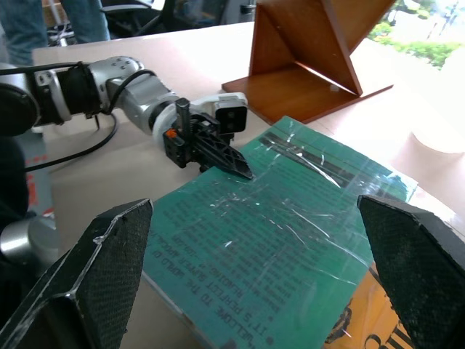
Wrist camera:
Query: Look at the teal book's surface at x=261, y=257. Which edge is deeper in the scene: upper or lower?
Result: Upper.
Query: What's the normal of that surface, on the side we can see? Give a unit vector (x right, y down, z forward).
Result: (0.03, -0.73, -0.69)
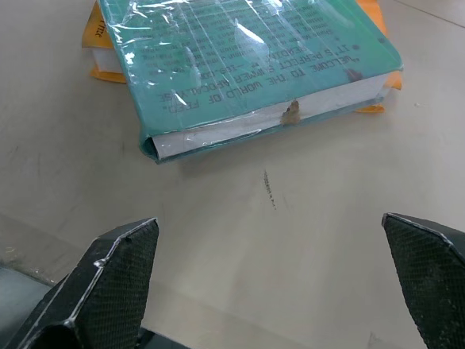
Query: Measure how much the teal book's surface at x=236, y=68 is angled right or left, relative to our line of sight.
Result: 4 degrees right.
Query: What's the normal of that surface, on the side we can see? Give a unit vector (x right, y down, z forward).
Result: (0.03, -0.51, -0.86)
